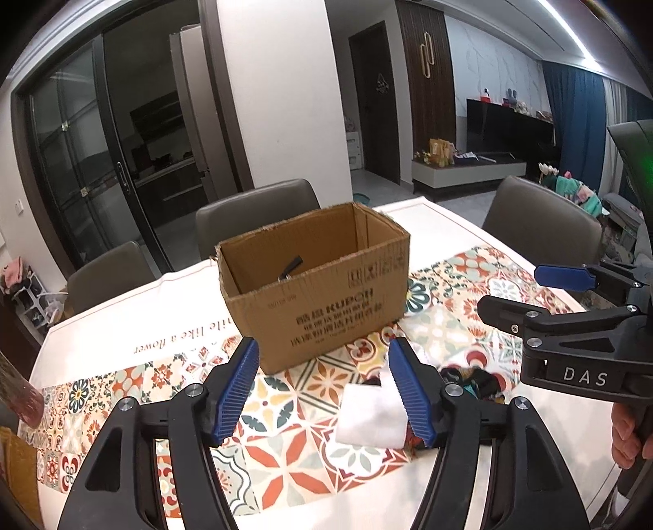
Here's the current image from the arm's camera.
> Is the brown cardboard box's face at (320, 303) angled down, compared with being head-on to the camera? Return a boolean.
true
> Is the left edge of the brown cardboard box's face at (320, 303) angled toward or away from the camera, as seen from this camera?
toward the camera
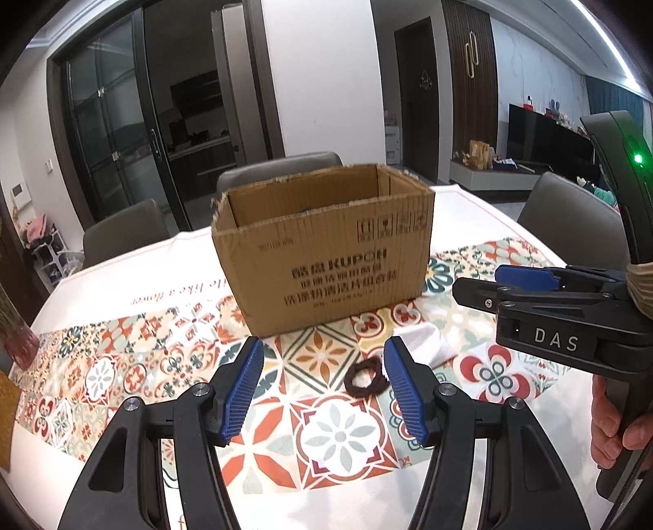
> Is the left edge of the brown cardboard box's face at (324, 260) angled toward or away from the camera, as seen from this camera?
toward the camera
